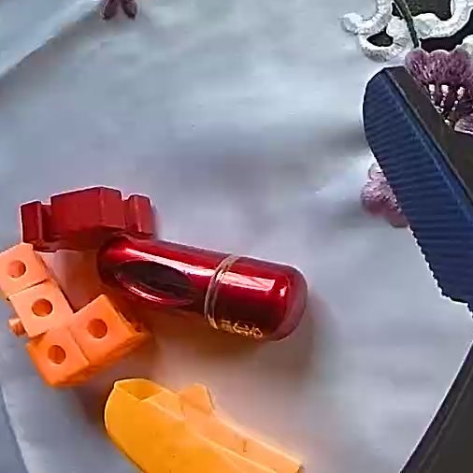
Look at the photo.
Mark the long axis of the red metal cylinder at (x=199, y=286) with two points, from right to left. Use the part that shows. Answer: (x=302, y=314) and (x=99, y=250)
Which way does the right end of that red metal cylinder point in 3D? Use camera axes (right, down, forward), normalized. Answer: (0.89, 0.25, -0.39)
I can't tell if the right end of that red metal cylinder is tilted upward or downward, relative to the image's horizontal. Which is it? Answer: Downward.
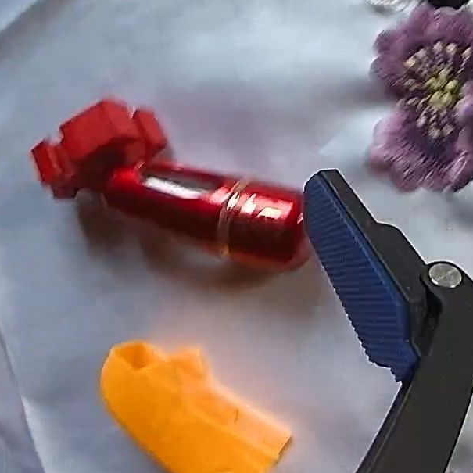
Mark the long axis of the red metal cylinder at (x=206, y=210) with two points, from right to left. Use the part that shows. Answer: (x=312, y=238) and (x=101, y=177)
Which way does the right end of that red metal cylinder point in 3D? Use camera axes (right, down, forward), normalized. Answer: (0.89, 0.28, -0.36)
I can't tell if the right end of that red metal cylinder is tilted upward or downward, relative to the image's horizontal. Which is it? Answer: Downward.
